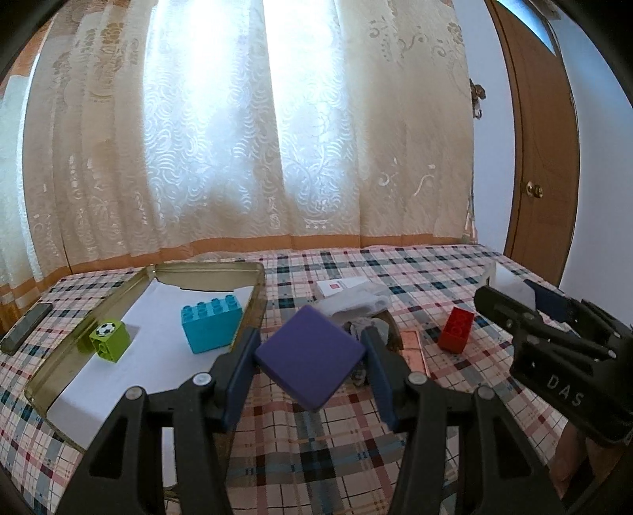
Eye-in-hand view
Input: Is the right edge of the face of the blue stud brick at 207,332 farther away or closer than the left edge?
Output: Farther away
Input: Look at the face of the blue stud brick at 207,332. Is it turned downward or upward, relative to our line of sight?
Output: Down
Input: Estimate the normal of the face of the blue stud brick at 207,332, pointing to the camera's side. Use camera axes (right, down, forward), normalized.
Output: [0.52, 0.20, -0.83]
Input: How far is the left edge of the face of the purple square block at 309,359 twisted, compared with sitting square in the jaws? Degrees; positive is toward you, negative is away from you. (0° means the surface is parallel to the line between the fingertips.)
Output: -2
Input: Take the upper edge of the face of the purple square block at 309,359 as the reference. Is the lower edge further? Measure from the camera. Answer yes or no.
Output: No
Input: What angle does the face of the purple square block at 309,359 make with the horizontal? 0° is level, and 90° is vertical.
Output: 23 deg
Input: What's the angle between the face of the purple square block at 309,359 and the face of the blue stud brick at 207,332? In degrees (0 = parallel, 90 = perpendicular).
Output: 63 deg
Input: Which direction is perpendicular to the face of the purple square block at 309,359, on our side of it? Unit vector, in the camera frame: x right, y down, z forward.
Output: [0.01, -0.70, -0.72]
